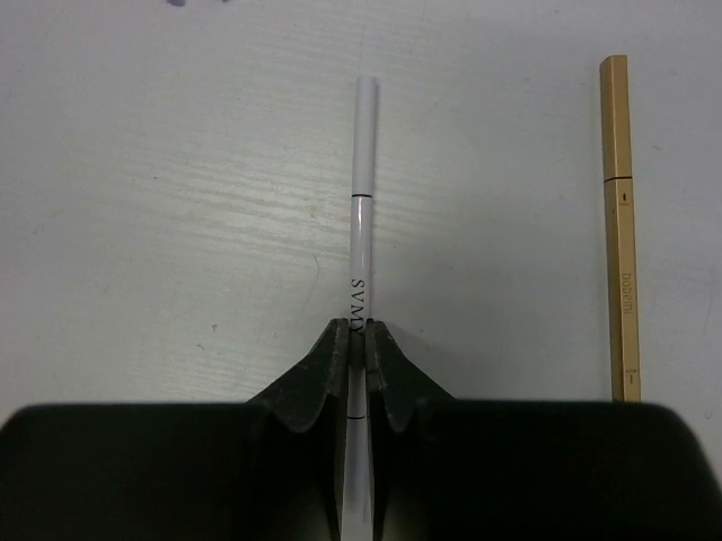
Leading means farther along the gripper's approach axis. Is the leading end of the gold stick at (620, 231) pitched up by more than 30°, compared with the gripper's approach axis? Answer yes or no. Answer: yes
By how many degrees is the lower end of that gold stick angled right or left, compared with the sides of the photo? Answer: 2° right
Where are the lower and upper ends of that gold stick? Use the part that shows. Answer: (624, 400) and (615, 55)
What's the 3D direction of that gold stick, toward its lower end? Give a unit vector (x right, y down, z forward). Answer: (0.04, 1.00, 0.02)
